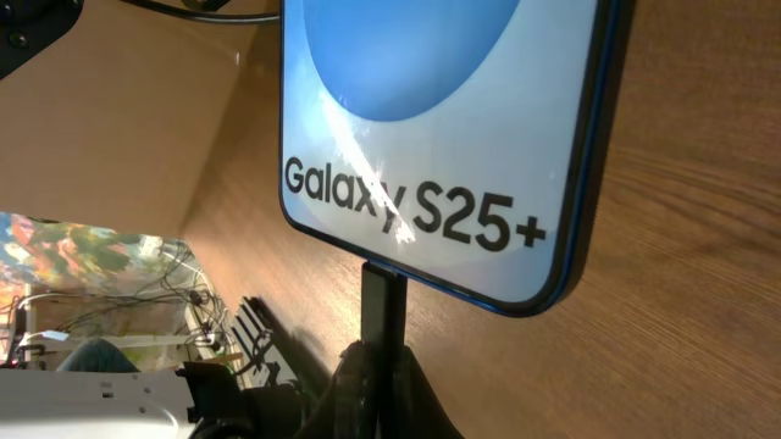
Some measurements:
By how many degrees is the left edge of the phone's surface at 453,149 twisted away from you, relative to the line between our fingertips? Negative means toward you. 42
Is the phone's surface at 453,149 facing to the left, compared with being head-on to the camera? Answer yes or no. Yes.
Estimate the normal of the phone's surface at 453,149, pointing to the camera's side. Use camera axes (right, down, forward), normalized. (-0.67, 0.10, -0.73)
